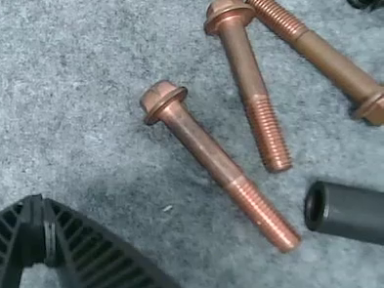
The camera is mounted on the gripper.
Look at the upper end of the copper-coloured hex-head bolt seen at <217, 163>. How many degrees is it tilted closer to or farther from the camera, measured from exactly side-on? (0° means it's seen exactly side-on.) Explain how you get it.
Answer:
Ends: upper <150, 87>; lower <293, 249>
Axis, lower to upper (right, down, forward): x=-0.64, y=-0.76, z=0.11
Result: farther by 3°
